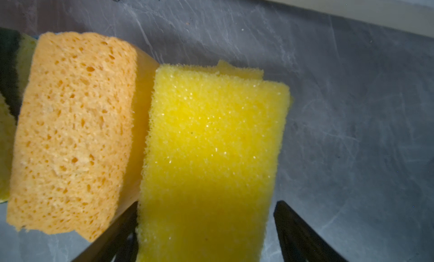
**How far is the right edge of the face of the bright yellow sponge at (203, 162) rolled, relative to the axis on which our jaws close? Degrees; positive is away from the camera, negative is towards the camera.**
-3

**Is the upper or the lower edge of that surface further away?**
The lower edge

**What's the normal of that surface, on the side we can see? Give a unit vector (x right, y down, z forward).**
(-0.01, 0.07, -1.00)

